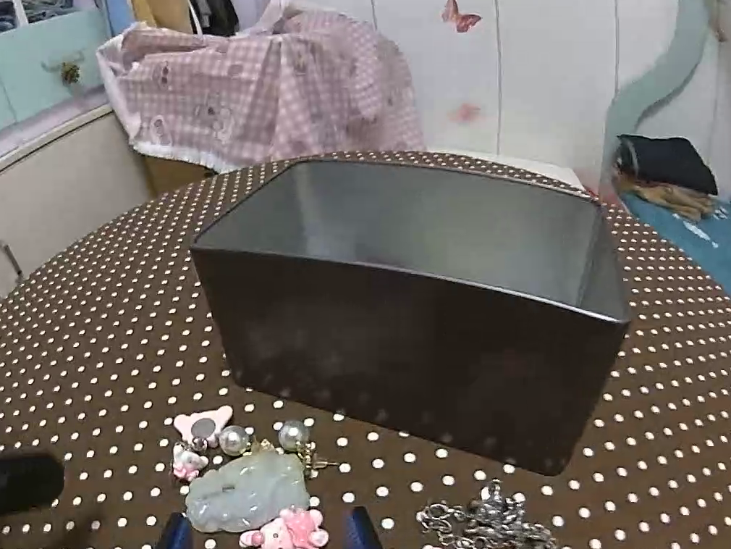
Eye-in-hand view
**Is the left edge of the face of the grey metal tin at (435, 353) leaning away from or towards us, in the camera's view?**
away from us

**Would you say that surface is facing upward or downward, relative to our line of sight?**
downward

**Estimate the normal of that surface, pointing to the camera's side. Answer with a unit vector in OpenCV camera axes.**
(-0.34, 0.51, -0.79)

